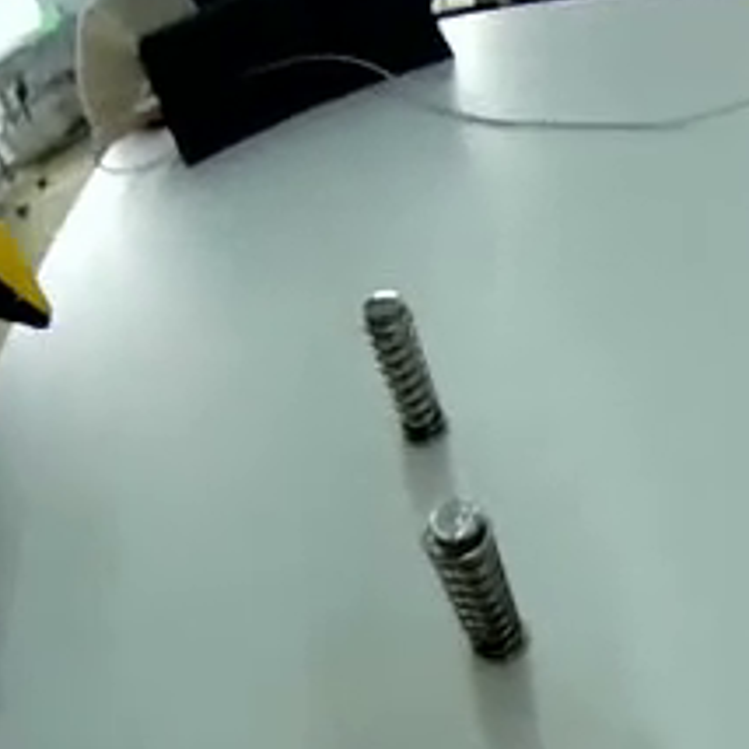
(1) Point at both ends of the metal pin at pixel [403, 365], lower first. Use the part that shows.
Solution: [429, 438] and [377, 291]
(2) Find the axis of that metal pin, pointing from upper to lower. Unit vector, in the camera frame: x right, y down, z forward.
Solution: (0.30, 0.74, 0.61)
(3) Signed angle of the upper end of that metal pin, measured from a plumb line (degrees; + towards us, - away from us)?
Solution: -1
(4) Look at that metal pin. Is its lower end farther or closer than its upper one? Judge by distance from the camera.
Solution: farther
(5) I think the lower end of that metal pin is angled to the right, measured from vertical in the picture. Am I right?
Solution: yes
